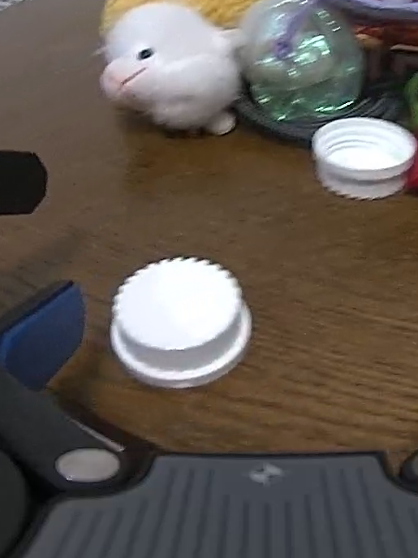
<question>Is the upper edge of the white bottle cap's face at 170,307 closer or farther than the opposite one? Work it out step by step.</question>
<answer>Normal (right, down, forward): (-0.07, -0.70, -0.71)
Result: Farther</answer>
